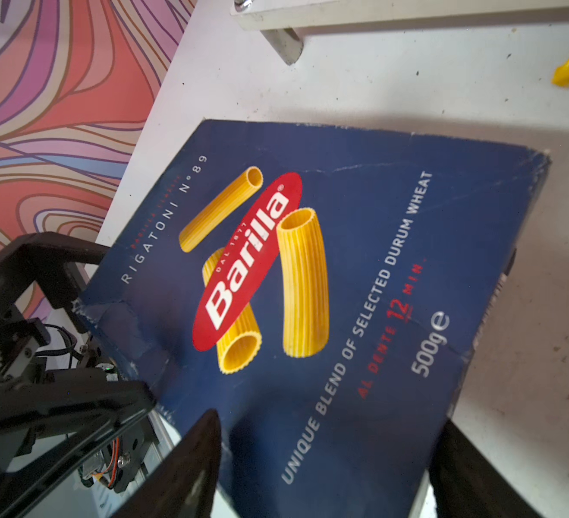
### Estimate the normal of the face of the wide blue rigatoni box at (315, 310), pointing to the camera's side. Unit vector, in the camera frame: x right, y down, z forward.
x=-0.52, y=-0.42, z=-0.74

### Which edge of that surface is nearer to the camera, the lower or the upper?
lower

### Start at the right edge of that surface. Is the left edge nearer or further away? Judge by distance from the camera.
further away

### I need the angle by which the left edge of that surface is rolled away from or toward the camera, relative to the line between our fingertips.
away by 26°

